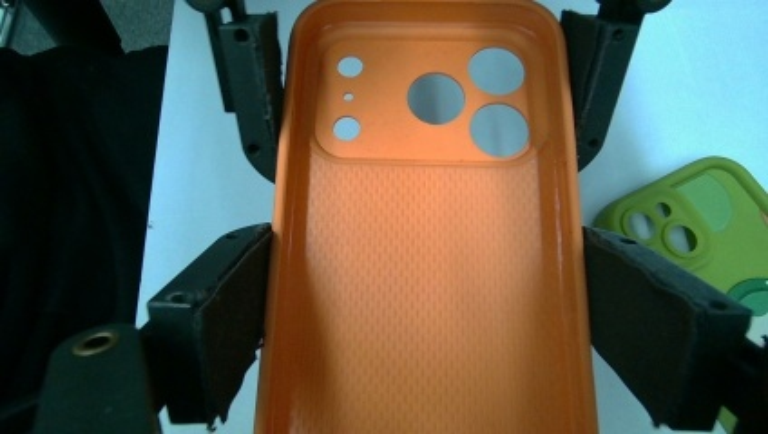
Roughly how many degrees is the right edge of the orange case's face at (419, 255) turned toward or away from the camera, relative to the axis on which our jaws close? 1 degree toward the camera
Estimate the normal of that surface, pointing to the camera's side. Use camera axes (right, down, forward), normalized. (-0.01, -0.23, -0.97)
